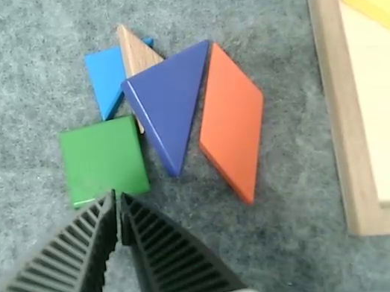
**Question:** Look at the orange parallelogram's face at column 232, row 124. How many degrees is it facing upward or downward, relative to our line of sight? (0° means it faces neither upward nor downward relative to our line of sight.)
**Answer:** Upward by 18 degrees.

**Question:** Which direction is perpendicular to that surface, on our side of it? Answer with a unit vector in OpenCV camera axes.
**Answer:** x=0.05, y=-0.25, z=-0.97

